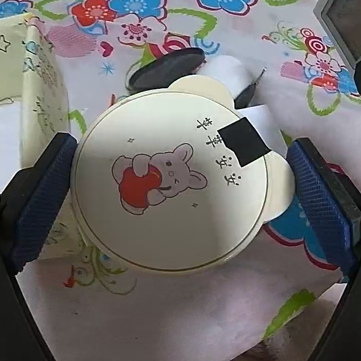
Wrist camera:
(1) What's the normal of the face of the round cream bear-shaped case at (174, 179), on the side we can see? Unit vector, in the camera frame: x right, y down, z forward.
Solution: x=0.02, y=-0.24, z=-0.97
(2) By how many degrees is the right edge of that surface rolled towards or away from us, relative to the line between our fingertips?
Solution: 0°
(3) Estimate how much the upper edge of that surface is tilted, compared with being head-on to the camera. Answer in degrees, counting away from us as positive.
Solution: 14
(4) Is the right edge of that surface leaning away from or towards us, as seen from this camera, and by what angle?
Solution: 0°
